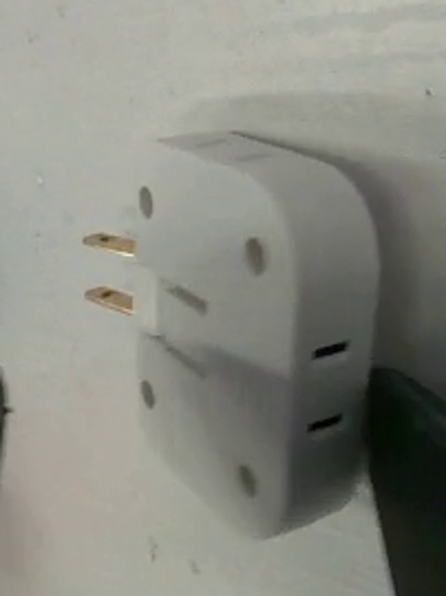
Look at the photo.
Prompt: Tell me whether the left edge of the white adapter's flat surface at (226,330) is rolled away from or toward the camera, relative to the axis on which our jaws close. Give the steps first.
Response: Normal (right, down, forward): [-0.81, 0.17, -0.56]
Line between the fingertips: [1.00, 0.00, 0.03]
Result: away

